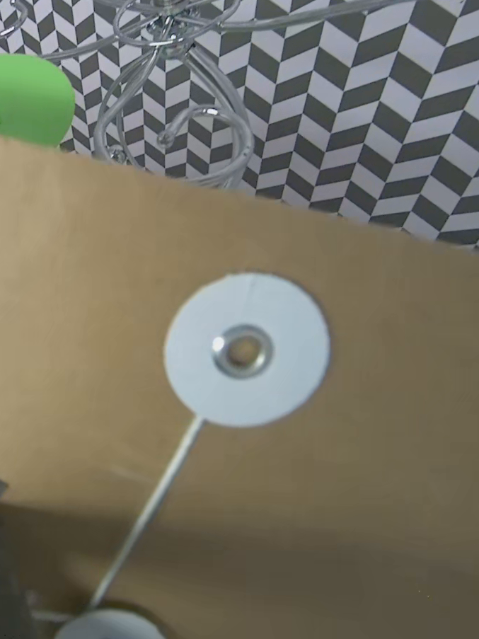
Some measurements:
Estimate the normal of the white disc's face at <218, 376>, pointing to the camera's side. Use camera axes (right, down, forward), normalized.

[0.27, 0.32, -0.91]

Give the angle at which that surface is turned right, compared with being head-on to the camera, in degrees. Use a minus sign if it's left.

15

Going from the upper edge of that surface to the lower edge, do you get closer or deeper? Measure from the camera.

Deeper.

